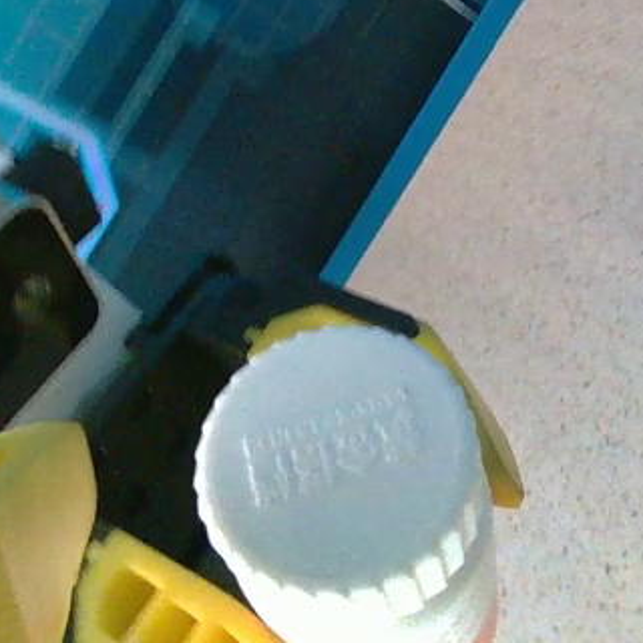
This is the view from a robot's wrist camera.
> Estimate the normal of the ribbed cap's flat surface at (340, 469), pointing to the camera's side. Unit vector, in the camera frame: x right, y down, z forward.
x=-0.18, y=-0.48, z=-0.86
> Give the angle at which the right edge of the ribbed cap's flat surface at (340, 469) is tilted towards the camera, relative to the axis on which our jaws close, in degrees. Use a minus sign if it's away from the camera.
7
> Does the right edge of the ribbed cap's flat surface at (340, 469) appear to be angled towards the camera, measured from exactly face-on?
Yes.
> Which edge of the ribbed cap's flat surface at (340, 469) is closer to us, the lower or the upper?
Lower.
